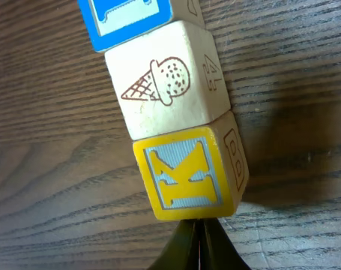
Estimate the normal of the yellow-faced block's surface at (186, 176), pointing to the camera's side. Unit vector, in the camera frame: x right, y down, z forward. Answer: [-0.37, 0.21, -0.91]
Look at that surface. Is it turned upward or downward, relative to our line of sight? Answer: Down.
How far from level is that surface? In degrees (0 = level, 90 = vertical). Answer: 4 degrees.
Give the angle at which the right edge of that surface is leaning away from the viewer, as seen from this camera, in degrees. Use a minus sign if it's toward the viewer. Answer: -19
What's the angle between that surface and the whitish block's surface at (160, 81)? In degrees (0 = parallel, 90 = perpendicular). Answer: 2 degrees.
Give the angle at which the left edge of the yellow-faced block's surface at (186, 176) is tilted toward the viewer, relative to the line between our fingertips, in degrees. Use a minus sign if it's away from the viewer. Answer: -15
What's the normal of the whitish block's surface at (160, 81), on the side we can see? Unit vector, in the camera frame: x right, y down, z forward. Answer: [-0.40, 0.20, -0.89]
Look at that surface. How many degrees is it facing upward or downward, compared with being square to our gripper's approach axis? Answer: 13 degrees up.
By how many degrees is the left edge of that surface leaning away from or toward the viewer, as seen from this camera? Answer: 26 degrees away.
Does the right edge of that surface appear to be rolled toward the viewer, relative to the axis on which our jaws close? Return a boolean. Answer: True
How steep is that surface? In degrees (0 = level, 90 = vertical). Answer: 3 degrees.
